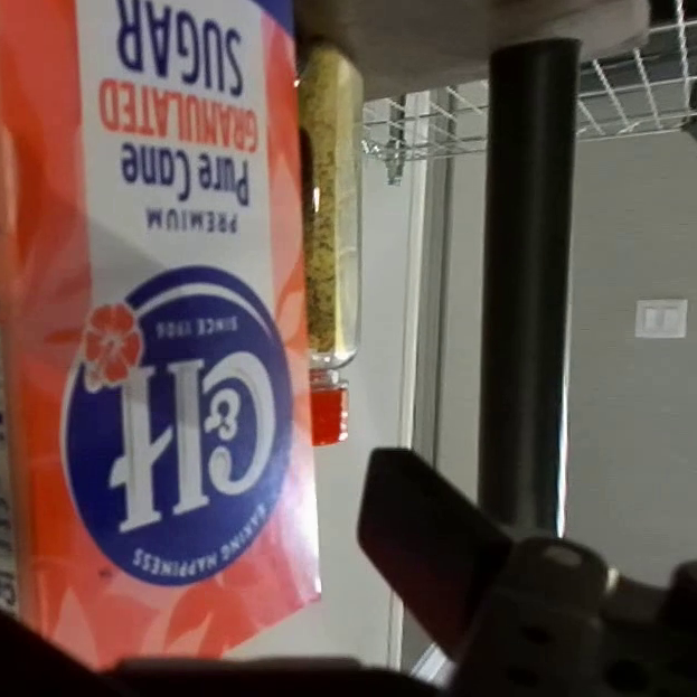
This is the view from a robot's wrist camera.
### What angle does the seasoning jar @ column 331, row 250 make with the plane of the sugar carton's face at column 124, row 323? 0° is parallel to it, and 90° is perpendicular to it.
5 degrees.

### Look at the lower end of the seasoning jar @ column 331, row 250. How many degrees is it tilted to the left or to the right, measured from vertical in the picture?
0 degrees.

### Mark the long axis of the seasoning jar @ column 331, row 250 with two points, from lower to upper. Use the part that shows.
column 331, row 445 and column 332, row 40

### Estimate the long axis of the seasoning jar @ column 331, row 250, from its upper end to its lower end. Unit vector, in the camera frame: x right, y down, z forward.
(0.01, 0.99, 0.12)

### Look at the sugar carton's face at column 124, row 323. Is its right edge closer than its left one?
No.

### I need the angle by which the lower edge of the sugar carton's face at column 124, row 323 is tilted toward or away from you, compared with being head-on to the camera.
Toward by 6 degrees.

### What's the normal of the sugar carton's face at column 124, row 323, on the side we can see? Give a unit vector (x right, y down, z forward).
(0.88, -0.04, -0.47)

